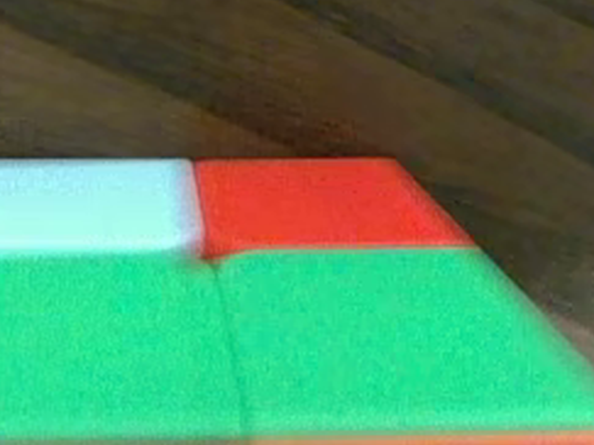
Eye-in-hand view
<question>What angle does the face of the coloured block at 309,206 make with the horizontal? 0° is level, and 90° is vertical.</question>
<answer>87°</answer>
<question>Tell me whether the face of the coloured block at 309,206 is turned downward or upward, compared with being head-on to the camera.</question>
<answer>Up</answer>
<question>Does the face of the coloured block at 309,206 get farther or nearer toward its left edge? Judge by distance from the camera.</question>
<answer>Nearer</answer>
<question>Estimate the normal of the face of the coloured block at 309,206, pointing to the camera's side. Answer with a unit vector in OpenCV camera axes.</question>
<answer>x=0.08, y=-0.90, z=-0.42</answer>
